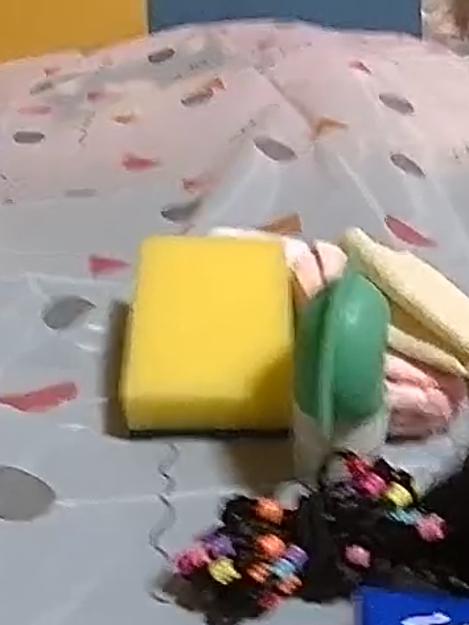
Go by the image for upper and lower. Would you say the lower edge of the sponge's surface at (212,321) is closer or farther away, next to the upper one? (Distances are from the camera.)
closer
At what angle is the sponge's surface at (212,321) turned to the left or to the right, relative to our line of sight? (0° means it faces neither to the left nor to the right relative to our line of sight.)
0 degrees
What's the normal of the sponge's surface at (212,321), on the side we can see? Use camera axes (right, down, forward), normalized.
x=0.03, y=-0.69, z=-0.72
